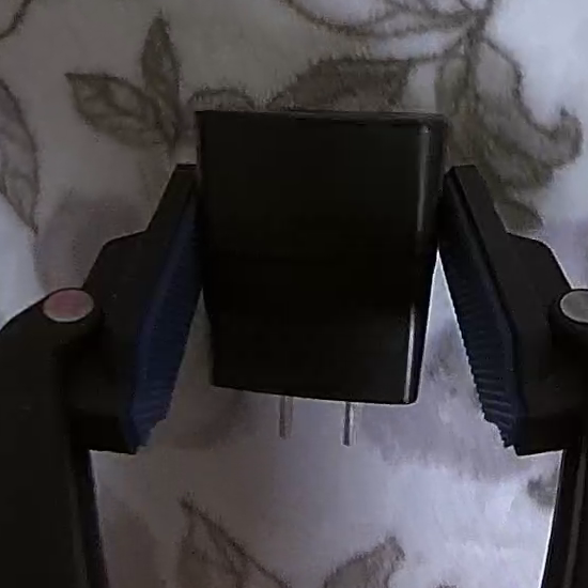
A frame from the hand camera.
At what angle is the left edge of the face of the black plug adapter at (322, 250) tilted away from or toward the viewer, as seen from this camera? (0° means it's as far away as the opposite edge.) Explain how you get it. Normal (right, down, forward): x=-0.15, y=0.44, z=-0.89
Result: away from the viewer by 7 degrees
